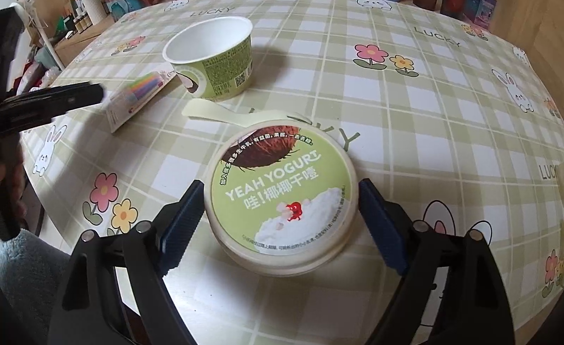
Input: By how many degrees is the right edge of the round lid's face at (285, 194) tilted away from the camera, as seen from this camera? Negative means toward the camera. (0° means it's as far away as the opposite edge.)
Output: -2
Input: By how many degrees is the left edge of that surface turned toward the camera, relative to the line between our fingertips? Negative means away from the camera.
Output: -3
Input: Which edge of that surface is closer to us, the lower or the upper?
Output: Lower
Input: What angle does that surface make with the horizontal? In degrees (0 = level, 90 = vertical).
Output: 2°
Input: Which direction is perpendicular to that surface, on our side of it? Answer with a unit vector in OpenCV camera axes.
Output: x=-0.05, y=-0.42, z=-0.91
